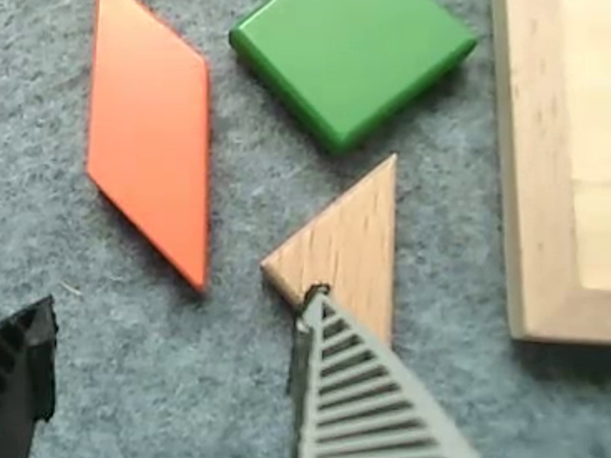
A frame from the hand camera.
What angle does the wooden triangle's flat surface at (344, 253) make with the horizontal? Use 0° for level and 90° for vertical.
1 degree
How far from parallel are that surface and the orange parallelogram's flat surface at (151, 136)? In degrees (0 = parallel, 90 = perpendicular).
2 degrees
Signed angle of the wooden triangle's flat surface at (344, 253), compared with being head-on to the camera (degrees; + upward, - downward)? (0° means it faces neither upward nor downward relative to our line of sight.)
11
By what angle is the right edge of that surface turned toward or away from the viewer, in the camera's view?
8 degrees away from the viewer
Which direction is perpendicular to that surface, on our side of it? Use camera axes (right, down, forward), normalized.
x=0.09, y=-0.21, z=-0.97
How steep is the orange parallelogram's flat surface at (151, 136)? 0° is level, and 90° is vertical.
1 degree
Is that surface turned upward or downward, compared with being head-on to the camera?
Upward
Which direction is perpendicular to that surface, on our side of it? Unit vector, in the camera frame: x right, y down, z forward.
x=0.07, y=-0.19, z=-0.98
